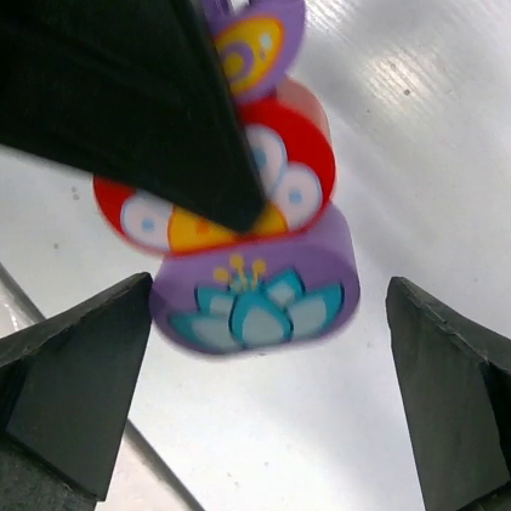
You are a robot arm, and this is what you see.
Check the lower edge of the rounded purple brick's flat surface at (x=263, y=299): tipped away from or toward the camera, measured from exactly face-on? Away from the camera
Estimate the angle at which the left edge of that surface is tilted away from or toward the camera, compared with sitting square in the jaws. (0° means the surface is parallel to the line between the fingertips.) 1° toward the camera
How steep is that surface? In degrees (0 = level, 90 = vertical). 26°
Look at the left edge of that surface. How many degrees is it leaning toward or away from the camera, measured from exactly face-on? 3° away from the camera
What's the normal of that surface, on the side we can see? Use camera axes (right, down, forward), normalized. [-0.05, 0.53, -0.85]
